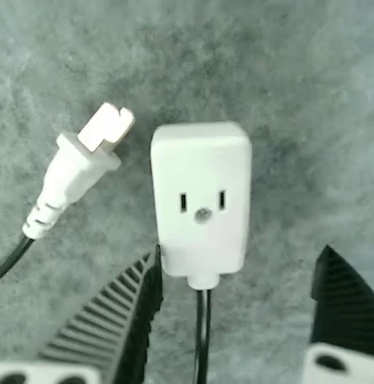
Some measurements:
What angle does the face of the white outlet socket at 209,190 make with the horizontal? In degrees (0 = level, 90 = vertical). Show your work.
Normal (right, down, forward): x=-0.01, y=0.39, z=-0.92
Up: x=0.08, y=0.23, z=-0.97
Result: 11 degrees
